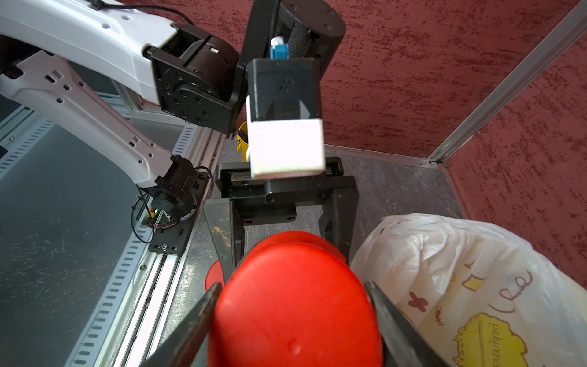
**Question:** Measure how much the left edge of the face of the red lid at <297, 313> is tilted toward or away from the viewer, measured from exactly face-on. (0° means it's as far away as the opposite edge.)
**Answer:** 1° toward.

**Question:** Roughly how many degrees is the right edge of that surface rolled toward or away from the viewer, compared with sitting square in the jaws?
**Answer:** 1° toward.

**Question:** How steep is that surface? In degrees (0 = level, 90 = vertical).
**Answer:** 19°.

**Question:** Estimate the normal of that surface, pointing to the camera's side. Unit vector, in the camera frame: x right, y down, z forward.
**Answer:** x=0.00, y=-0.27, z=-0.96

